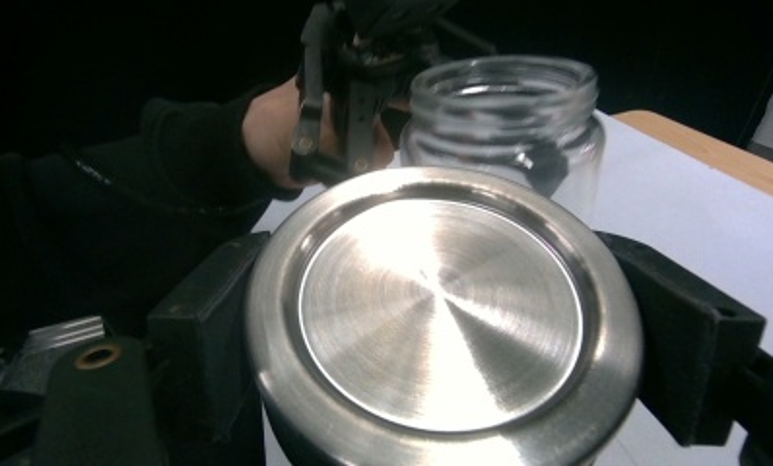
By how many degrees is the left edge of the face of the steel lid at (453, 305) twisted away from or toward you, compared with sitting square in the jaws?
away by 1 degree

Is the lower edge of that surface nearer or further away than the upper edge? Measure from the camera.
nearer

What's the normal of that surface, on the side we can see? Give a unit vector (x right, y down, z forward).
(-0.02, -0.64, -0.77)

